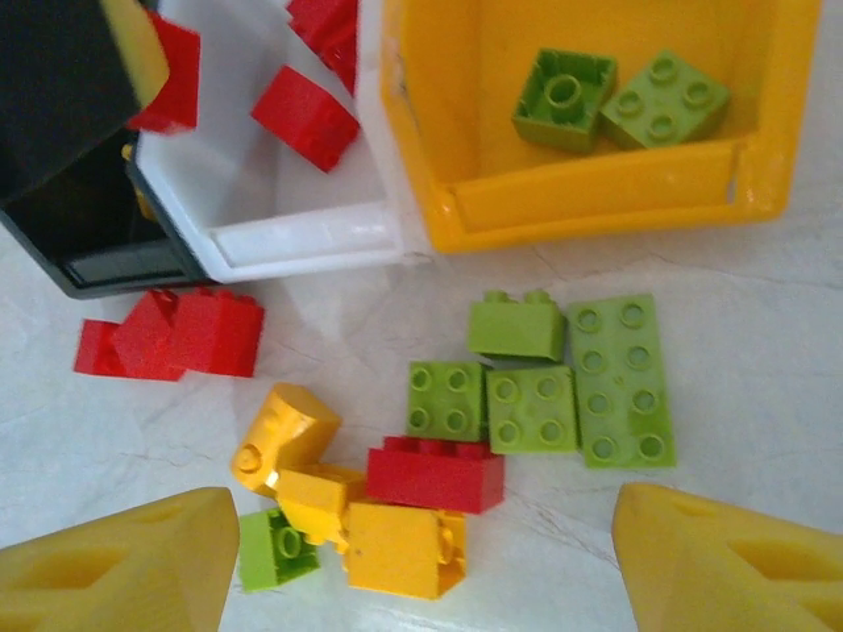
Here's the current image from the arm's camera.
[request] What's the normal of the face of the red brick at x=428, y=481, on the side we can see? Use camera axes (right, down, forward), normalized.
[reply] (-0.41, -0.20, -0.89)
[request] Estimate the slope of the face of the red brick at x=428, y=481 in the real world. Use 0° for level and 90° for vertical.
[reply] 2 degrees
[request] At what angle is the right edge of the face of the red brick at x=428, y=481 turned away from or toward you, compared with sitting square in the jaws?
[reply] 24 degrees toward
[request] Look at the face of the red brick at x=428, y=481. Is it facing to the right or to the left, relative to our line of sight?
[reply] Left
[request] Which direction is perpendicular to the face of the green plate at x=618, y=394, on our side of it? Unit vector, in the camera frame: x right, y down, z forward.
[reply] (-0.39, -0.21, -0.90)
